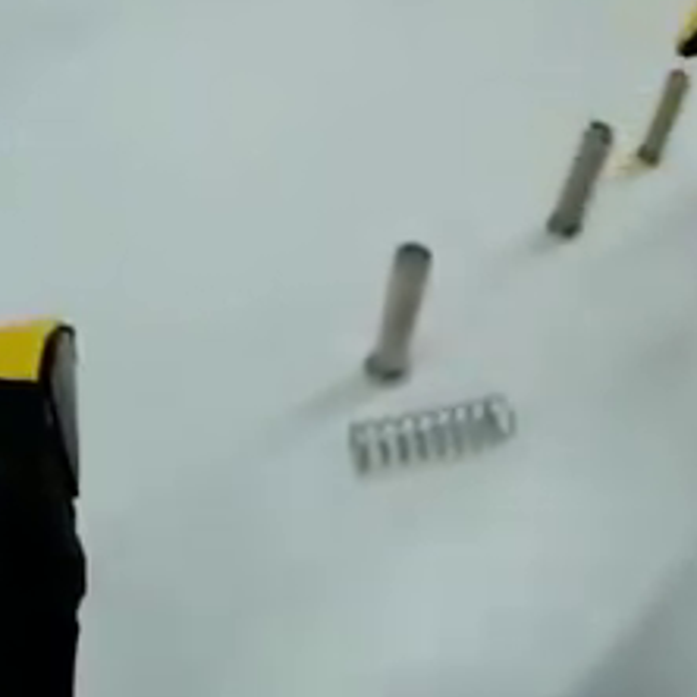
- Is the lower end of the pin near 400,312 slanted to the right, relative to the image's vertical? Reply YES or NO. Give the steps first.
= Ends: lower 384,382; upper 416,243
Result: NO
